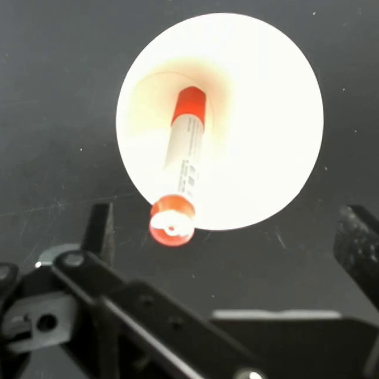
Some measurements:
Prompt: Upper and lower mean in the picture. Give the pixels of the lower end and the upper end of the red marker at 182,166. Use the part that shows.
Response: 172,246 and 192,86

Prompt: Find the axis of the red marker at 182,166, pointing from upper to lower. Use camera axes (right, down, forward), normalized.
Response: x=-0.06, y=0.65, z=-0.75

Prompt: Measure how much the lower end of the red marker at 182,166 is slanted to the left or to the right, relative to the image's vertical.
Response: 7 degrees left

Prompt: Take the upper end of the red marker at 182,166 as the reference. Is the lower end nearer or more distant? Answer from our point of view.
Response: nearer

